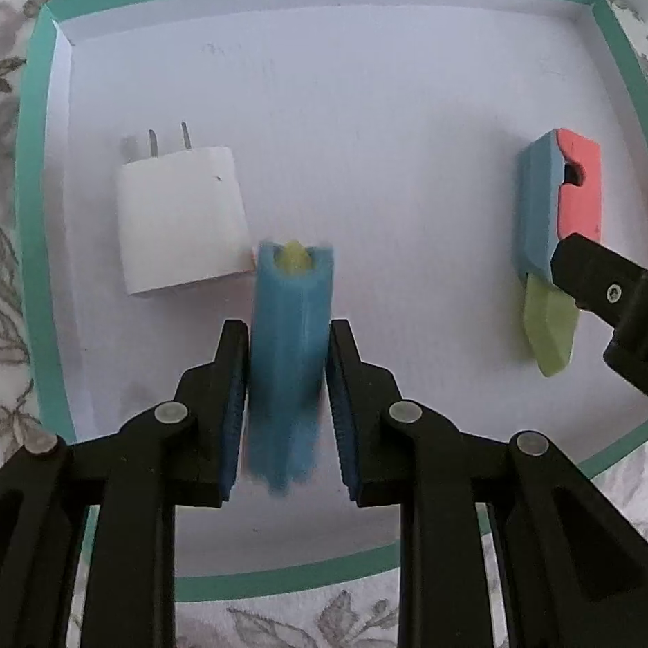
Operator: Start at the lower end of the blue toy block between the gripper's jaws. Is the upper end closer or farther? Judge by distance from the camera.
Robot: closer
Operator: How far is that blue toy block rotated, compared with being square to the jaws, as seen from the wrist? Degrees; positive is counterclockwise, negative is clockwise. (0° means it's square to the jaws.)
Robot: -3
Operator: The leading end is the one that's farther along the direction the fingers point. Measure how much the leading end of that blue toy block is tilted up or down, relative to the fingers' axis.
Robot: up by 71 deg
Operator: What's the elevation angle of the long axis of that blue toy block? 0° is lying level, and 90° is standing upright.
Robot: 8 deg
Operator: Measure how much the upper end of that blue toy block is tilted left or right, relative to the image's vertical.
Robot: right by 4 deg
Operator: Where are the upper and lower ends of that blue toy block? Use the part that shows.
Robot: (294, 241) and (279, 495)
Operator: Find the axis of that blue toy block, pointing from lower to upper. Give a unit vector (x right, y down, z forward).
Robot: (0.06, -0.98, -0.17)
